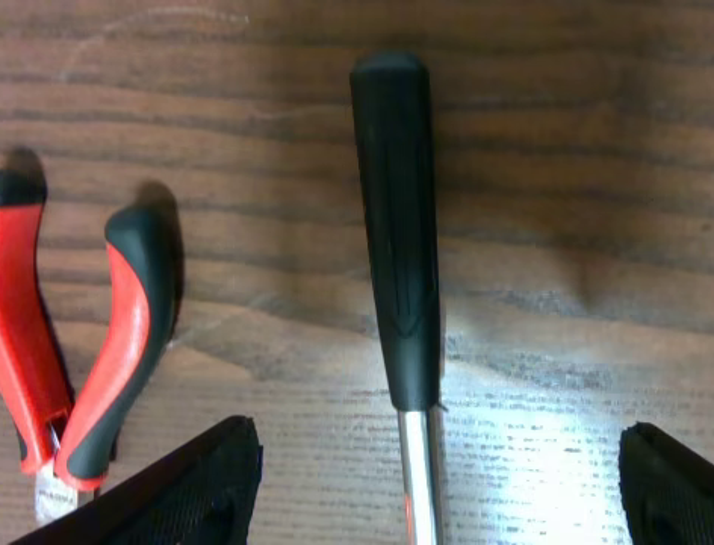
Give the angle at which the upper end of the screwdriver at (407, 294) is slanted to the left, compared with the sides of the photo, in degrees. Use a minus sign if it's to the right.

5

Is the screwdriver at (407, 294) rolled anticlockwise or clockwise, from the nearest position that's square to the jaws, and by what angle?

anticlockwise by 4°

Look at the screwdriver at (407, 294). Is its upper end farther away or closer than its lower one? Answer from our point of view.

closer

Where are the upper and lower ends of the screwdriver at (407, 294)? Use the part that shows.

(387, 52) and (427, 544)

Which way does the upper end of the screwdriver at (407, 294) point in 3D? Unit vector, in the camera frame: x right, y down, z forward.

[-0.10, -0.96, -0.28]

